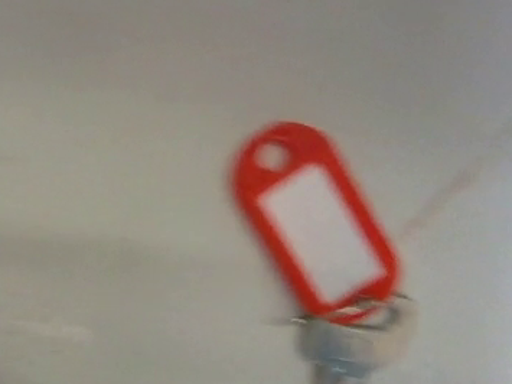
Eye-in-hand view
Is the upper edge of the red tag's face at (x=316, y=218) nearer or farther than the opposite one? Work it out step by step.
Normal (right, down, forward): (0.37, 0.24, -0.90)
Result: Nearer.
